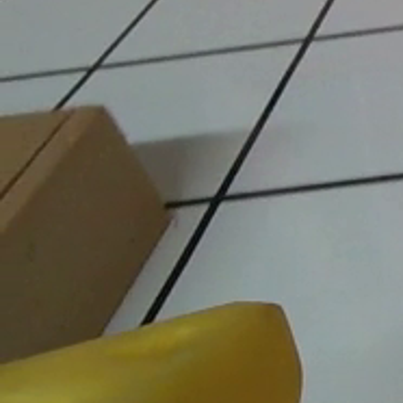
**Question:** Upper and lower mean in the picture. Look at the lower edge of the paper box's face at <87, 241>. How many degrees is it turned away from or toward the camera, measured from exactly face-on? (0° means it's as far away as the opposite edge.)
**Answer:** toward by 5 deg

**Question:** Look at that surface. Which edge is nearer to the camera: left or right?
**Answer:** left

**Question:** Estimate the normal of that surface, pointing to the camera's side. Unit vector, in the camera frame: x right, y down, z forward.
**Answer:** [0.86, -0.07, -0.50]

